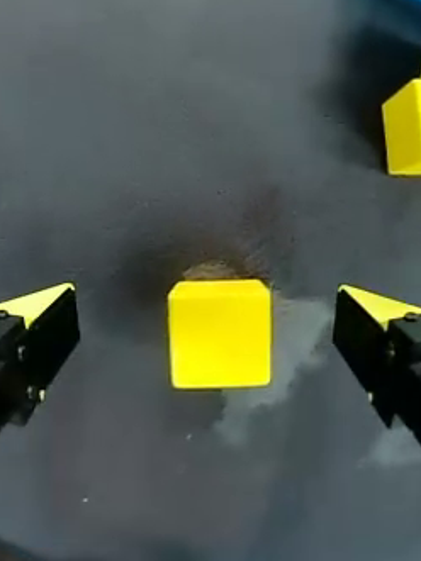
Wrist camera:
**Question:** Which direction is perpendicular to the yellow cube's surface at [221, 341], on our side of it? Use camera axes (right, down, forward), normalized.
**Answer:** (0.01, 0.14, -0.99)

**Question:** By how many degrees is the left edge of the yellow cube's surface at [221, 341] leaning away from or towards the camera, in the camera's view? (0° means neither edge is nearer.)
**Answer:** Towards by 2°.

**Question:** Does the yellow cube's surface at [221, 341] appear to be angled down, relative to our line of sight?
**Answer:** Yes.

